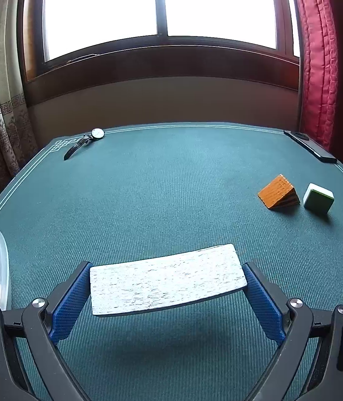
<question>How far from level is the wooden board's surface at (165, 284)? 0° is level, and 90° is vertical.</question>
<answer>6 deg</answer>
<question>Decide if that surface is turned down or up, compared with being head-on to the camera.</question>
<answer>Up</answer>
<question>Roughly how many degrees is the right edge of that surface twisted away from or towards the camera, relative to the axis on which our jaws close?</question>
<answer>Towards the camera by 2 deg</answer>
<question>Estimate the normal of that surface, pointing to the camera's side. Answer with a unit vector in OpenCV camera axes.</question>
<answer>(0.00, -0.70, -0.71)</answer>
